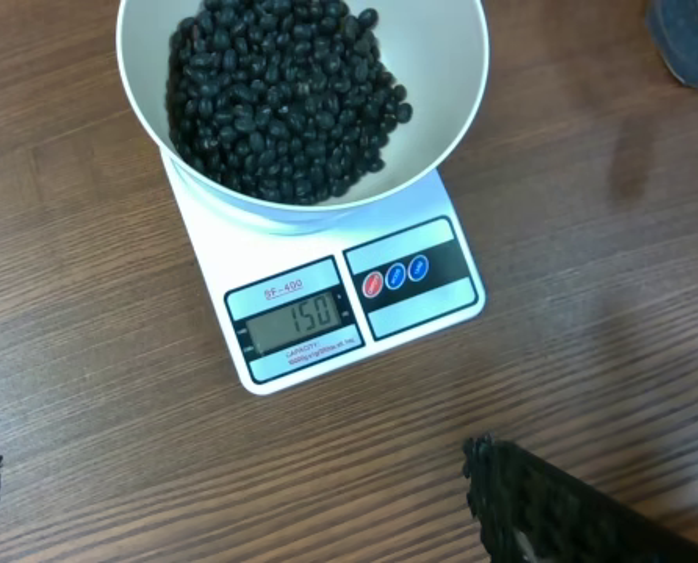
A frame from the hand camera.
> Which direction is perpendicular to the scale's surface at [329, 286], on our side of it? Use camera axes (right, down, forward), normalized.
[0.25, -0.07, -0.96]
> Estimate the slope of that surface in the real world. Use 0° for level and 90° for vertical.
7°
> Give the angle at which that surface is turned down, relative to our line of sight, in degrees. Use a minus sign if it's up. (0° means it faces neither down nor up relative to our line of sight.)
-4
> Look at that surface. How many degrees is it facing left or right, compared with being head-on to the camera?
Right by 13°
